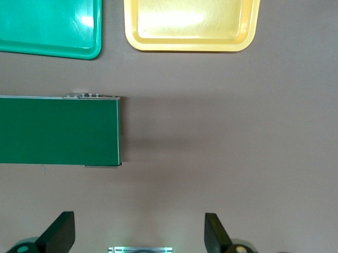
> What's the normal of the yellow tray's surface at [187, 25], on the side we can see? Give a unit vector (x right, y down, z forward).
(0.07, 0.30, -0.95)
